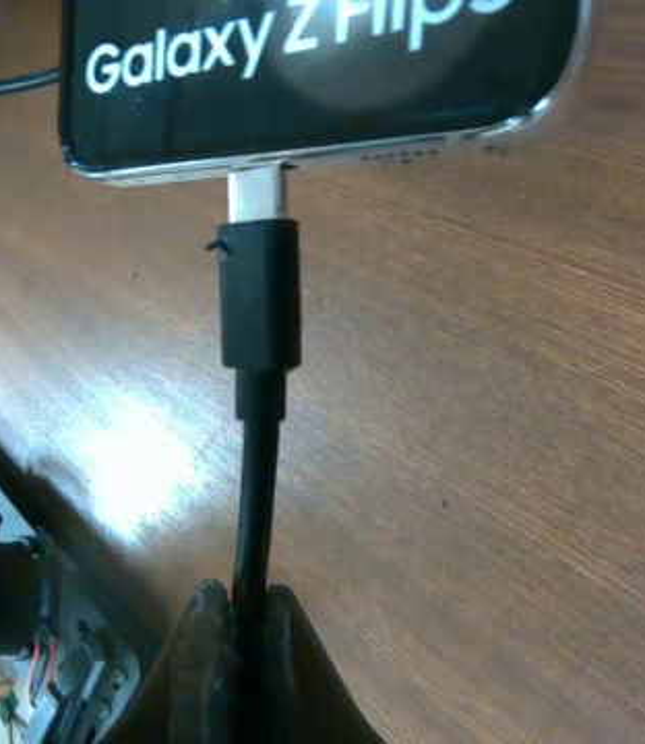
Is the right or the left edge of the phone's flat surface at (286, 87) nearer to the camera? right
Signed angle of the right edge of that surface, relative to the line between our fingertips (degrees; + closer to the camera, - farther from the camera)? 31
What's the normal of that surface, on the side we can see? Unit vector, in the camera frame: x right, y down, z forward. x=-0.43, y=0.03, z=-0.90
